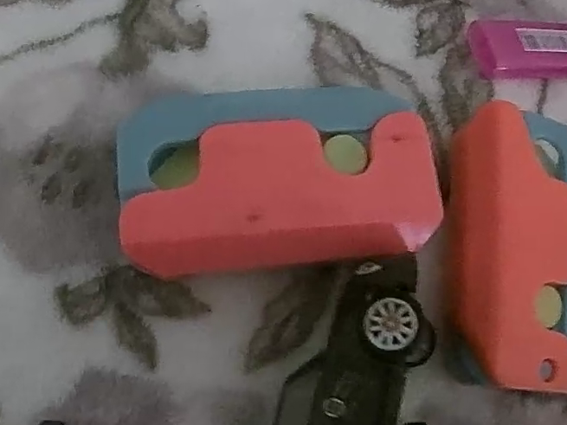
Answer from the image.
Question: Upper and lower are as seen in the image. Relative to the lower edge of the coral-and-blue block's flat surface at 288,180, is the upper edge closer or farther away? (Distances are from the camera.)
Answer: farther away

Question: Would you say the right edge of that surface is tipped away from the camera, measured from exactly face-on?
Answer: yes

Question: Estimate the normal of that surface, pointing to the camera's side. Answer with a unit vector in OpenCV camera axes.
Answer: (0.13, -0.25, -0.96)

